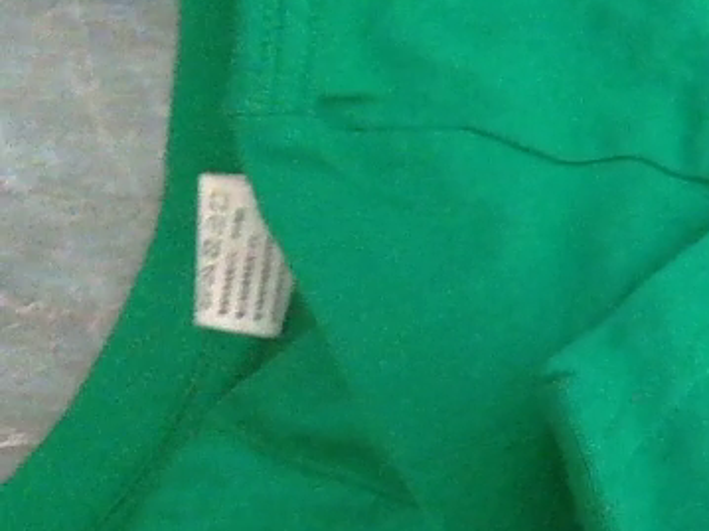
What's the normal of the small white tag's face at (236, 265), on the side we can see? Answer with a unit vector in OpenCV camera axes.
x=0.02, y=-0.06, z=-1.00
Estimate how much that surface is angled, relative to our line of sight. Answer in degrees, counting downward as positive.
-3
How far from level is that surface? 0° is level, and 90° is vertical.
4 deg
